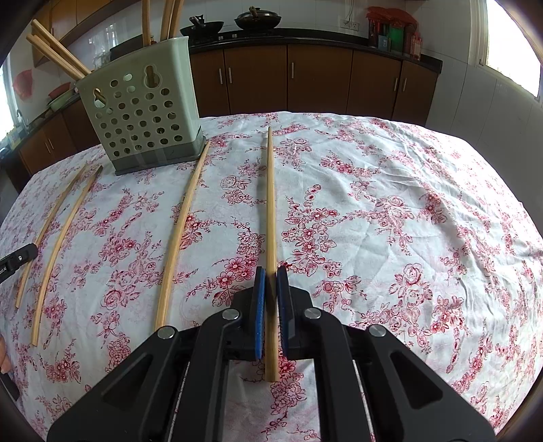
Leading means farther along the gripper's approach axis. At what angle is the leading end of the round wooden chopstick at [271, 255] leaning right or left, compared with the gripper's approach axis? left by 1 degree
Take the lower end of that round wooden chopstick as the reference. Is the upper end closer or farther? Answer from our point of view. farther
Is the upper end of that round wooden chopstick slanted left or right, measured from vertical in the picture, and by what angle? left by 1 degree
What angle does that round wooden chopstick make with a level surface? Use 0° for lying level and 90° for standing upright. 1 degree
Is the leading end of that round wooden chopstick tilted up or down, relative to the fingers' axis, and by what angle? up by 35 degrees
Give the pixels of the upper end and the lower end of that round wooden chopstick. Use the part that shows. [270, 126] and [272, 381]
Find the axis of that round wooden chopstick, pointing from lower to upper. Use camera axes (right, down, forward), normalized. [-0.01, -0.76, 0.65]
